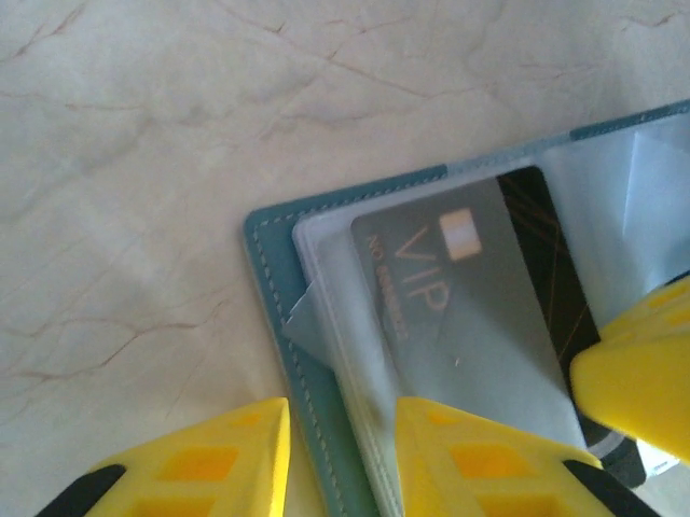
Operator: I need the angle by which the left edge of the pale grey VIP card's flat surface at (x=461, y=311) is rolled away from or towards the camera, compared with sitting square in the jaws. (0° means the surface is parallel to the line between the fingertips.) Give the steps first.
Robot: Normal (right, down, forward): x=0.25, y=-0.13, z=-0.96
Line between the fingertips: x=1.00, y=-0.01, z=0.01
Result: 14 degrees towards.
